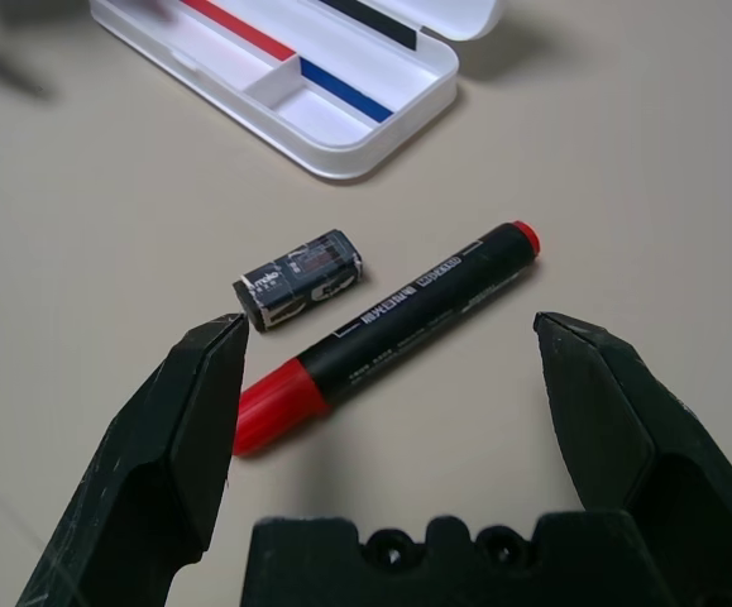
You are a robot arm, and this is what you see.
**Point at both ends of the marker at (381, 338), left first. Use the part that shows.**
(226, 440) and (536, 235)

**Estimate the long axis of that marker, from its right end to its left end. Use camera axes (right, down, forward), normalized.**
[-0.80, 0.50, -0.32]

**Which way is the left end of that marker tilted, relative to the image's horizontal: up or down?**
down

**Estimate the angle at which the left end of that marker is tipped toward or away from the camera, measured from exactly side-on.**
toward by 21 deg

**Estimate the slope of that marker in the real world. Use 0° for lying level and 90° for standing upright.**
1 deg

